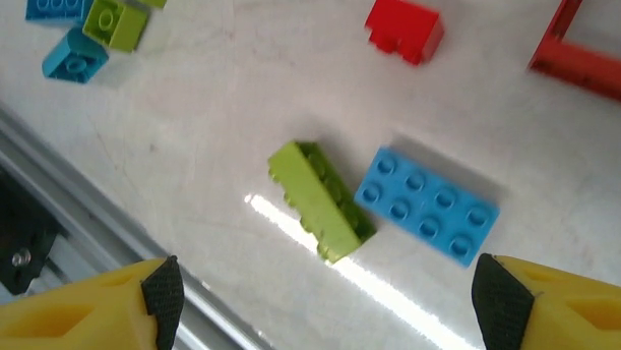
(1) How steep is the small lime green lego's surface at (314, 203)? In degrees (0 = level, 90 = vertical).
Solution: 2°
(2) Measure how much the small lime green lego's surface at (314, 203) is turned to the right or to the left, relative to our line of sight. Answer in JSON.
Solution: {"direction": "left", "degrees": 24}
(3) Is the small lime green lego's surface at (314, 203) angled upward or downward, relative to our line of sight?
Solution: Down
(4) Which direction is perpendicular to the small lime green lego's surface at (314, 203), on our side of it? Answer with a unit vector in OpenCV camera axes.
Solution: x=-0.41, y=0.08, z=-0.91
